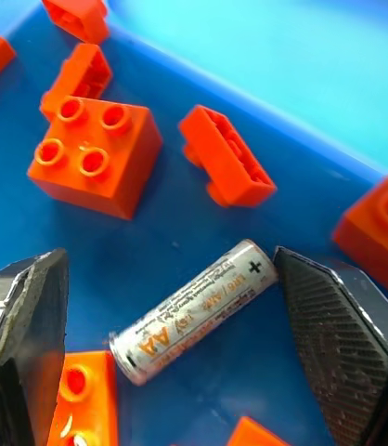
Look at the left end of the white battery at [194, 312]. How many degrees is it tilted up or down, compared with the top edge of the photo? 39 deg down.
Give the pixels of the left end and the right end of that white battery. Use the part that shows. [121, 370] and [265, 254]
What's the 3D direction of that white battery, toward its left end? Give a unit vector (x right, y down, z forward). (-0.77, 0.63, -0.14)
